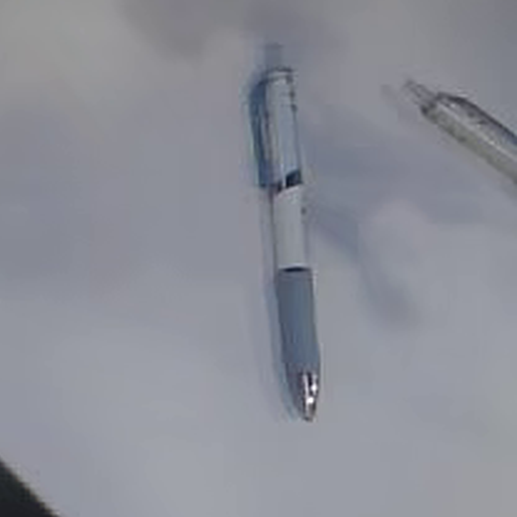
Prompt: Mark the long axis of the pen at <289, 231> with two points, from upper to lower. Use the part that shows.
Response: <270, 45> and <308, 418>

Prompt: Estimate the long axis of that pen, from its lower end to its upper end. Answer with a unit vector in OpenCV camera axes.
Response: [-0.08, -0.95, 0.29]

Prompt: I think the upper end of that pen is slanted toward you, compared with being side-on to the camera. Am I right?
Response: no

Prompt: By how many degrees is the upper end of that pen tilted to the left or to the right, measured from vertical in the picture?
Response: 6 degrees left

